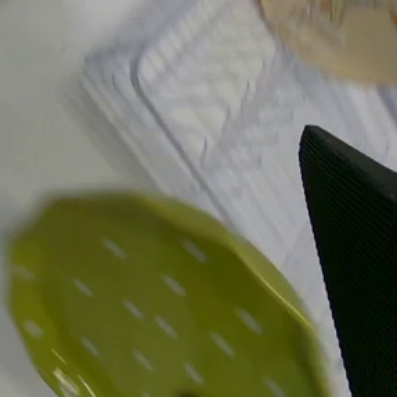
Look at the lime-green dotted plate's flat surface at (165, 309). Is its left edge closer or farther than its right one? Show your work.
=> Normal (right, down, forward): [-0.36, 0.46, -0.81]
Result: farther
